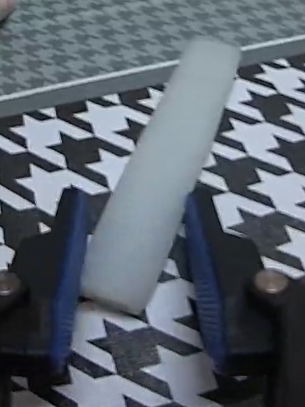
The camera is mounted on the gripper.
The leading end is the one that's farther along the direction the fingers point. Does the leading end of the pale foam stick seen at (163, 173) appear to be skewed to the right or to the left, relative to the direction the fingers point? right
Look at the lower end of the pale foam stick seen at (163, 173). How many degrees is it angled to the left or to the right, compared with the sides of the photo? left by 24°
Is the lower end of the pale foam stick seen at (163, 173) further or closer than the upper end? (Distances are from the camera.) closer
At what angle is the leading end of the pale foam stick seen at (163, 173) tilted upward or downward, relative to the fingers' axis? up by 35°
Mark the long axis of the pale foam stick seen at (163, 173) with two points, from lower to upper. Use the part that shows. (102, 303) and (221, 40)
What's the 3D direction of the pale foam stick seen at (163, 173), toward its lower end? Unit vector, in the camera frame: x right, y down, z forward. (-0.37, 0.83, -0.41)
